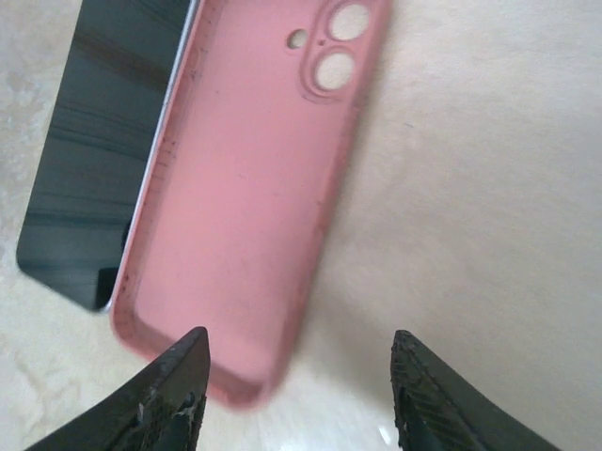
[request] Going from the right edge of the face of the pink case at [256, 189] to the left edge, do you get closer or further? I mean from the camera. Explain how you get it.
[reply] Normal (right, down, forward): [-0.36, -0.11, -0.93]
Result: further
